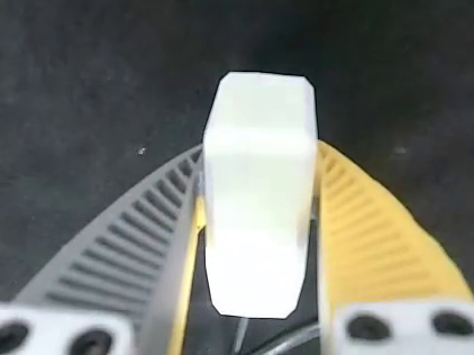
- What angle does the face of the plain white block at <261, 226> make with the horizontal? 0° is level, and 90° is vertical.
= 5°
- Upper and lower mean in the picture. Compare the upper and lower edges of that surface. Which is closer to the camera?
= the upper edge
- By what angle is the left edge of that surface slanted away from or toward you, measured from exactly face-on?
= away from me by 5°
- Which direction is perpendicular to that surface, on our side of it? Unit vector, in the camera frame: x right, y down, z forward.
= (-0.10, 0.62, -0.77)
